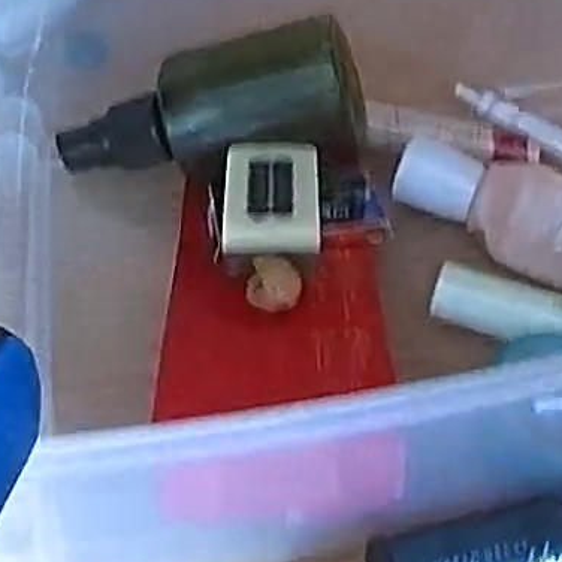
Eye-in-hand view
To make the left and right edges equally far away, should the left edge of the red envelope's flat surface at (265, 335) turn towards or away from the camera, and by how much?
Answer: 0°
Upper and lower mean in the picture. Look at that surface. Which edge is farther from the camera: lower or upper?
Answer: Upper
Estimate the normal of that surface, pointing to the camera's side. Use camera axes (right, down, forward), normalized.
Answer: x=0.01, y=-0.80, z=-0.59
